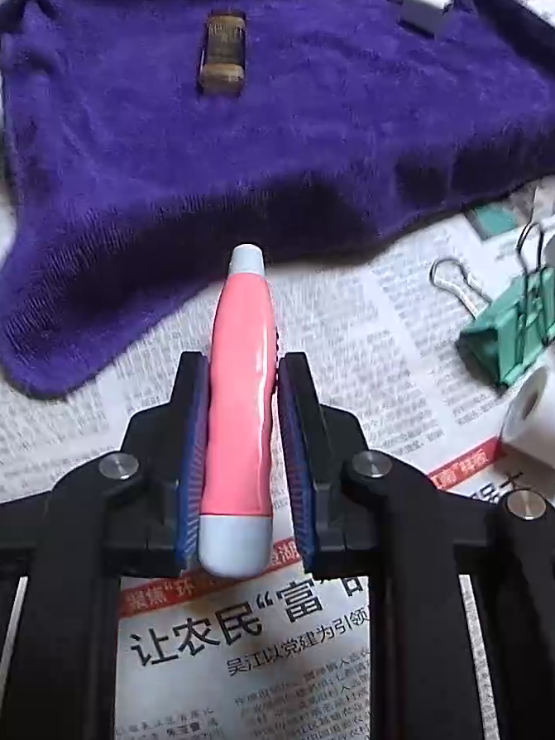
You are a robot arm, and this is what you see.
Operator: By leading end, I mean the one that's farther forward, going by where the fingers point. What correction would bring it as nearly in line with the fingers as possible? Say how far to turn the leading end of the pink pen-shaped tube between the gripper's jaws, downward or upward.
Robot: Turn it down by 40°.
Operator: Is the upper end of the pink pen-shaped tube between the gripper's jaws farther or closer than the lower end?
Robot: Farther.
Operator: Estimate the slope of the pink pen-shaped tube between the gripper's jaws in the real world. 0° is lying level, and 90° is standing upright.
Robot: 4°.
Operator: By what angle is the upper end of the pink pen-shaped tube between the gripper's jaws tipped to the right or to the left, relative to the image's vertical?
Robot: Right by 3°.
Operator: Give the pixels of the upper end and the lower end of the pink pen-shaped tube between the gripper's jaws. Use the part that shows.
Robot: (x=250, y=245) and (x=230, y=577)
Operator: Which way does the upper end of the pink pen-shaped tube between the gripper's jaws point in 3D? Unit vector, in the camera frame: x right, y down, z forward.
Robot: x=0.02, y=-0.94, z=0.34
